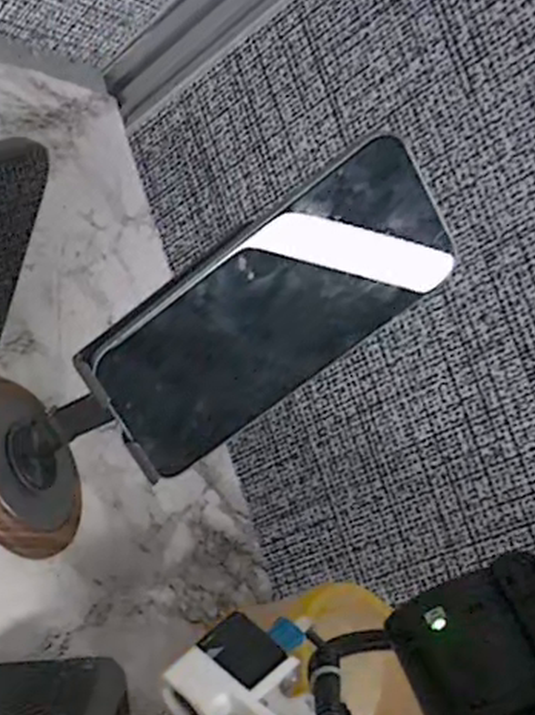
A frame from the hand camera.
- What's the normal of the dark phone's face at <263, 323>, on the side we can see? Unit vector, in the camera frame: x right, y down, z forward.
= x=0.33, y=0.21, z=-0.92
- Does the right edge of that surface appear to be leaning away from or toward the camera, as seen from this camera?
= away
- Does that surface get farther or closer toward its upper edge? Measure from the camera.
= closer
